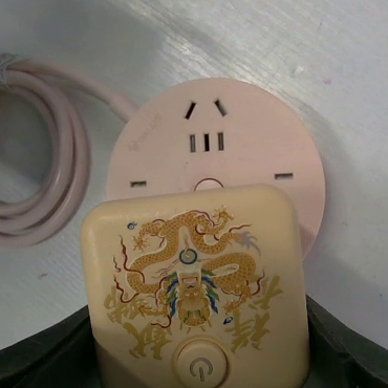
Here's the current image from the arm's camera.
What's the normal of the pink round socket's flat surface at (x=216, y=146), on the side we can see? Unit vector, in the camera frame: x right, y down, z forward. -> (-0.28, -0.04, -0.96)
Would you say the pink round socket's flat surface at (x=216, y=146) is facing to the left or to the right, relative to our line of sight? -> left
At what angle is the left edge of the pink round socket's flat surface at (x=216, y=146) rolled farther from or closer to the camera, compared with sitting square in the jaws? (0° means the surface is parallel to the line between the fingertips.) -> 11 degrees farther
